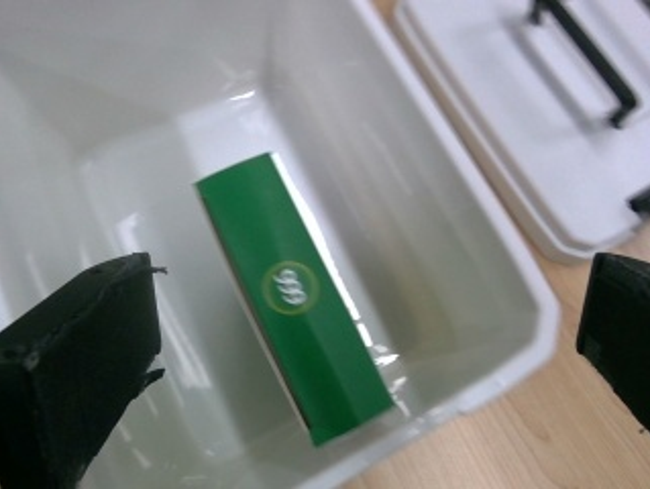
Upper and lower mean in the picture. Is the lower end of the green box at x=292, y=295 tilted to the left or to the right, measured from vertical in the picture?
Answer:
to the right
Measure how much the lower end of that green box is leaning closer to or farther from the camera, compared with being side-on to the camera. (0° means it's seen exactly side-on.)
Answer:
9° closer to the camera
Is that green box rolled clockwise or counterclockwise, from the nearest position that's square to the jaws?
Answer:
counterclockwise
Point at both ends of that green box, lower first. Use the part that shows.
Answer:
x=353, y=428 and x=233, y=167
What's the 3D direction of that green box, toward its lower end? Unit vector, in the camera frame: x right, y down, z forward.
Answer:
[0.43, 0.88, -0.22]
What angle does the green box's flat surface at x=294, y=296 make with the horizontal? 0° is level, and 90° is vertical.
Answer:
3°
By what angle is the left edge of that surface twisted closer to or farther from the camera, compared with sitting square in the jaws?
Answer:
1° closer to the camera
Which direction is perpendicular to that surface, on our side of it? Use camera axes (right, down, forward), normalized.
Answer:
[0.02, -0.25, -0.97]
